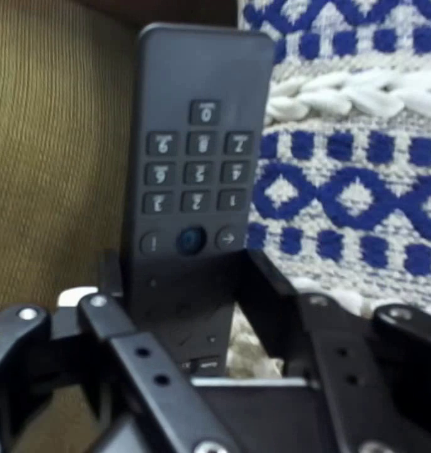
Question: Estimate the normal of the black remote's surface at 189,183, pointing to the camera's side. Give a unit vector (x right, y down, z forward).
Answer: x=0.46, y=0.27, z=-0.85

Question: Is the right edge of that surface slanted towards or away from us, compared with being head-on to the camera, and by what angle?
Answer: 25 deg away from us

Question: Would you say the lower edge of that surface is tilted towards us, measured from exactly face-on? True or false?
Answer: false

